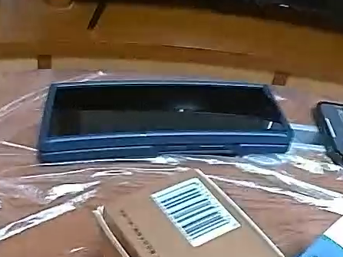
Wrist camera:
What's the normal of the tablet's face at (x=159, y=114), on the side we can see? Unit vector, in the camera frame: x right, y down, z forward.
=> [0.11, -0.82, -0.57]
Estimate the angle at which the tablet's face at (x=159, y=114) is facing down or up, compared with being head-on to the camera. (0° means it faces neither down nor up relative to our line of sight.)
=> 57 degrees up
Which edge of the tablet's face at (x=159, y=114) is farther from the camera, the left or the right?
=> right
